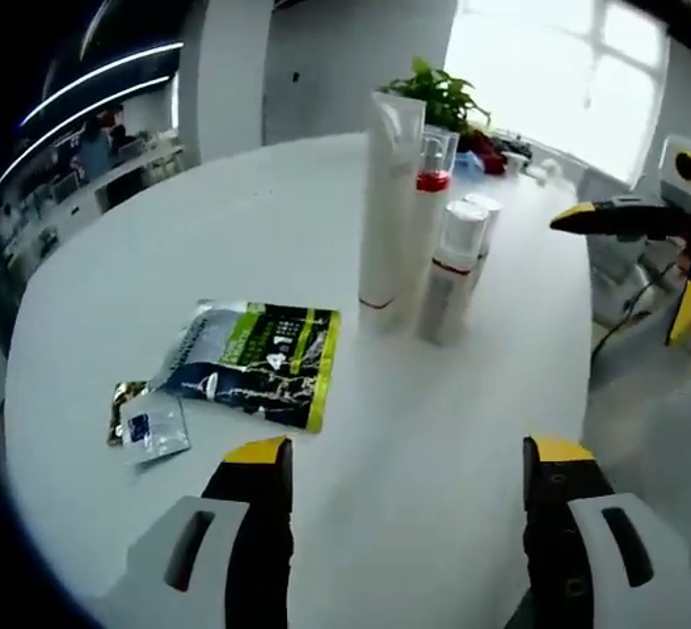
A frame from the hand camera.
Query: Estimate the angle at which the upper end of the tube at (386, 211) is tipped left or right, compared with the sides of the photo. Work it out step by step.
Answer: Ends: upper (401, 94); lower (373, 330)
Result: right by 7 degrees
